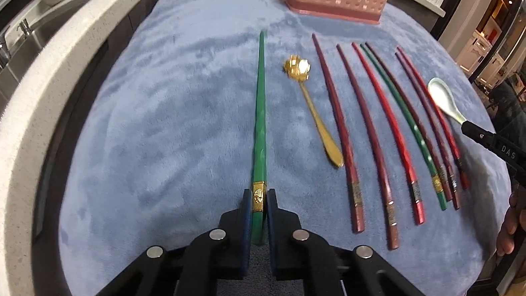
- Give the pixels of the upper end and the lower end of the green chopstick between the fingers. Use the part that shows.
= (261, 31) and (258, 245)
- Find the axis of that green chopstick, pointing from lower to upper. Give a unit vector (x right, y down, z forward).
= x=0.01, y=-0.86, z=0.51
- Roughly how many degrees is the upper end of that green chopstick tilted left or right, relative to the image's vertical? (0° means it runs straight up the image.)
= 1 deg right
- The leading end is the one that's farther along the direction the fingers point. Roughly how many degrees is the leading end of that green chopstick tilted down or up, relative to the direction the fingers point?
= 42 deg up
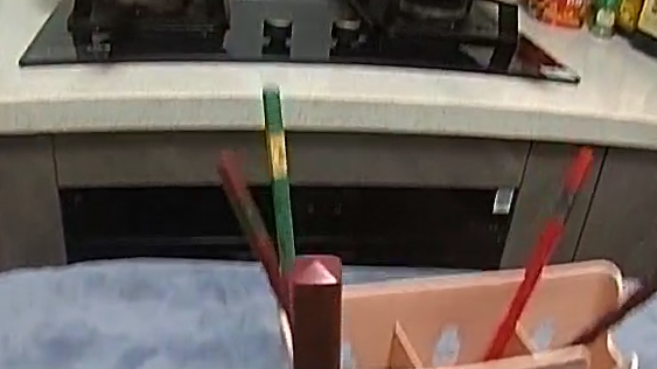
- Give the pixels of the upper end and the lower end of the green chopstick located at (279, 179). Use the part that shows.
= (270, 86) and (289, 273)
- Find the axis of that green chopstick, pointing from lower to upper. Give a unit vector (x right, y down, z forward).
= x=-0.08, y=-0.98, z=-0.19
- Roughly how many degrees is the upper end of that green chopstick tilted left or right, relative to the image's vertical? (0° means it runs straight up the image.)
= 6 deg left
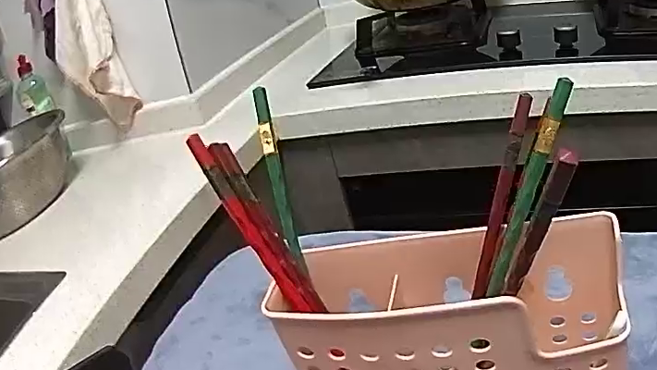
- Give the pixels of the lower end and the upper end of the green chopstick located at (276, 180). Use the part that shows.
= (300, 275) and (258, 86)
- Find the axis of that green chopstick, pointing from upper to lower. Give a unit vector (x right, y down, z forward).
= x=0.23, y=0.97, z=0.07
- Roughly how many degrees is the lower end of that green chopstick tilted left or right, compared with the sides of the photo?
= 13 deg right
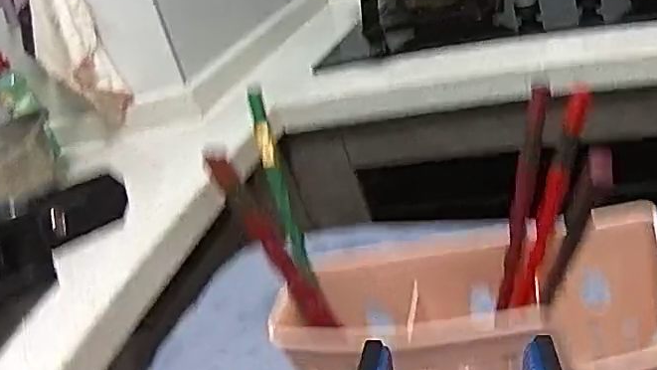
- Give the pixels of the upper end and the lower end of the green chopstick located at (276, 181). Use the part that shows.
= (251, 87) and (305, 275)
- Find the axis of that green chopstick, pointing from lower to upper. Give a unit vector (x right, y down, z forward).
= x=-0.28, y=-0.96, z=-0.08
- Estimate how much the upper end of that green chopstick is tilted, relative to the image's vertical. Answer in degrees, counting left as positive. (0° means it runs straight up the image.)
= 16
